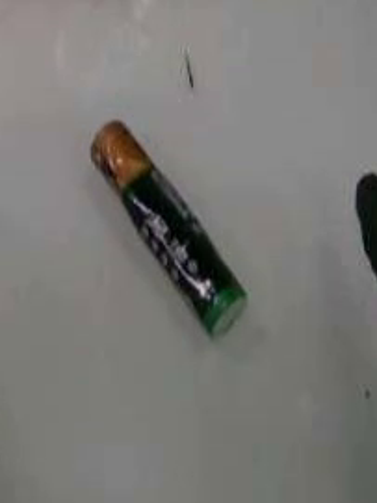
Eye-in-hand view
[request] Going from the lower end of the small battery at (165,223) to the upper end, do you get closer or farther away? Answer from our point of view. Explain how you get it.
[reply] Ends: upper (101,129); lower (234,321)
Axis, lower to upper (right, down, forward): x=-0.63, y=-0.70, z=0.34
Result: farther away
